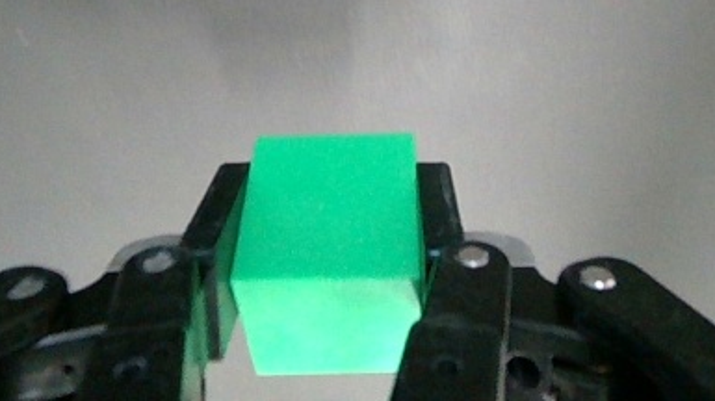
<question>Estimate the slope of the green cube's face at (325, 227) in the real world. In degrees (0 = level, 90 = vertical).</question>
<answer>88 deg</answer>
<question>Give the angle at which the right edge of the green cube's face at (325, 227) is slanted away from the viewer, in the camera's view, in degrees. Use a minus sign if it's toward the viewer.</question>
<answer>-4</answer>
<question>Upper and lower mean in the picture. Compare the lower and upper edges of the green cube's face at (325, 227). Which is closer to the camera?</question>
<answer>the lower edge</answer>
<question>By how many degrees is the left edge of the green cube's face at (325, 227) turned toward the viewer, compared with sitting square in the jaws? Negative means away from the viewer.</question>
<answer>0</answer>
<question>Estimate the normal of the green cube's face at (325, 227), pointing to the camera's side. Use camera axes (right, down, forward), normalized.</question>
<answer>(-0.03, -0.59, -0.81)</answer>
